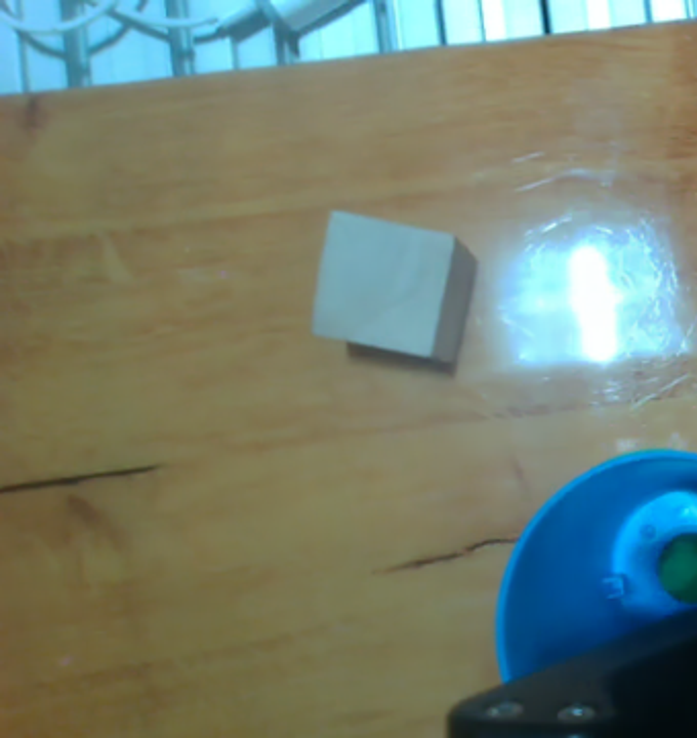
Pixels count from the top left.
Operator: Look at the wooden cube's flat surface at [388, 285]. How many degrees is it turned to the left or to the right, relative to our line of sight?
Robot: Left by 14 deg
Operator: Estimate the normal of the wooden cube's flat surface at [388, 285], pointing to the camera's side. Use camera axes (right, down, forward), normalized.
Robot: (-0.28, -0.04, -0.96)
